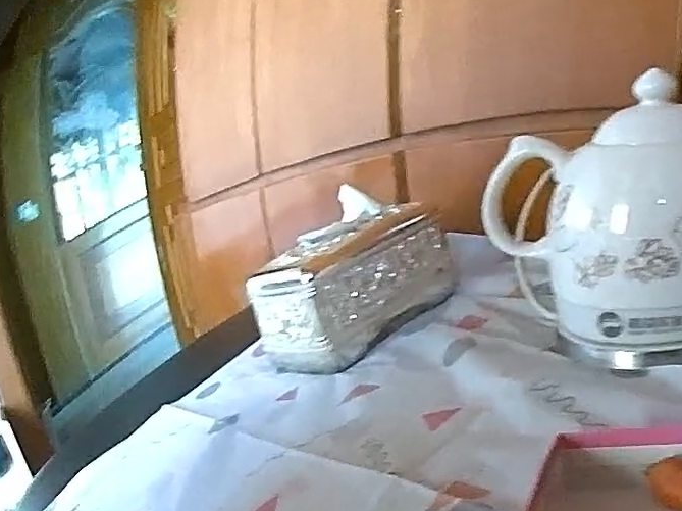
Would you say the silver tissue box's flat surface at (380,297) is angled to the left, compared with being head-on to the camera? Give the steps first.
Normal (right, down, forward): [0.56, -0.05, -0.82]
Result: no
